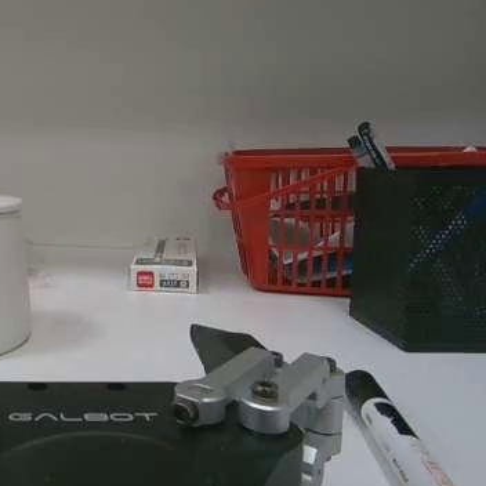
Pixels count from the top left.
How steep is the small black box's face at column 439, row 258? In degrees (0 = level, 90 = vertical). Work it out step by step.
Normal (right, down, forward): (0.22, 0.19, -0.96)
Up: (0.03, -0.98, -0.19)
Result: 90 deg
